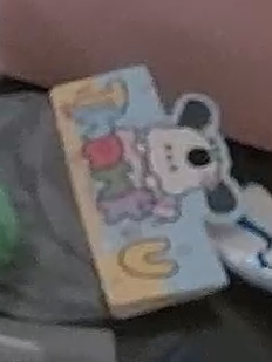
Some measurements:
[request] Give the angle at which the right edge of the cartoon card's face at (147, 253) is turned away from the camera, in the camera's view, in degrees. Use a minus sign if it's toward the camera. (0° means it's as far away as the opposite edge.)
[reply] -1
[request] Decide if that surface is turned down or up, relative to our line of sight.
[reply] up
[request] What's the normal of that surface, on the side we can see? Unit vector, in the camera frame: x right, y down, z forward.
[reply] (-0.01, -0.66, -0.75)
